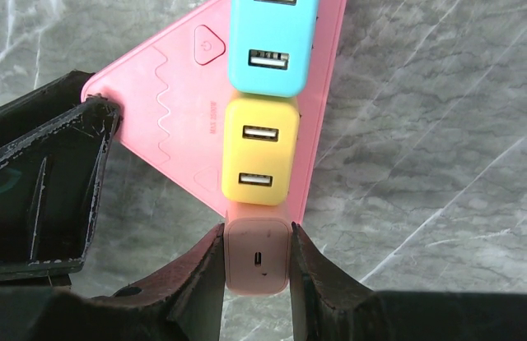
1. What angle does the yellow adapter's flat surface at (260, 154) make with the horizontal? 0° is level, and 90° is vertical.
11°
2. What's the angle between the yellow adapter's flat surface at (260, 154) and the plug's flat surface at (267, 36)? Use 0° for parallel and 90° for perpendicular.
1°
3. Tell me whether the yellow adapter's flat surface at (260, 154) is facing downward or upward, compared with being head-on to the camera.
Down
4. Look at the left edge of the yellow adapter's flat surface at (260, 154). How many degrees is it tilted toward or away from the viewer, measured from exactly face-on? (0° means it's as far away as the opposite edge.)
Away by 3°
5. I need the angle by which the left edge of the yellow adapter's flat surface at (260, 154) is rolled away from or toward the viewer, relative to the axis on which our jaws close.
Away by 1°
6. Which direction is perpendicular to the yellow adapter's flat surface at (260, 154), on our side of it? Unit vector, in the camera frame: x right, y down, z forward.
[-0.04, 0.46, -0.89]
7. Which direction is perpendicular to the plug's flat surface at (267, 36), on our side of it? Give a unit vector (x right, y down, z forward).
[-0.05, 0.44, -0.89]
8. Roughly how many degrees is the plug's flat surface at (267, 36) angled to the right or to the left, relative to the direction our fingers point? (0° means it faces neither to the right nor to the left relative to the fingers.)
Left by 2°
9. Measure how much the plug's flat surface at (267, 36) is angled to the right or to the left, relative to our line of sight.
Left by 2°
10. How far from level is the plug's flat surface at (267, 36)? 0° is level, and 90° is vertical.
10°
